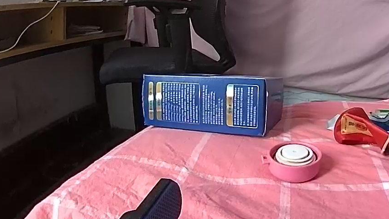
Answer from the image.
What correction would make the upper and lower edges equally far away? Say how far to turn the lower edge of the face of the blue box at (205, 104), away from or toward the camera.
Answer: turn it 8° toward the camera
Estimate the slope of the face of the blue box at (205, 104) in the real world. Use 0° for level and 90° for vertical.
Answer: 80°
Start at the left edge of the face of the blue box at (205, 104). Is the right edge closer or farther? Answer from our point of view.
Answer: closer
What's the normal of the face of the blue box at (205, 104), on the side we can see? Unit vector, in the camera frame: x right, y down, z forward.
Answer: x=-0.43, y=0.15, z=-0.89
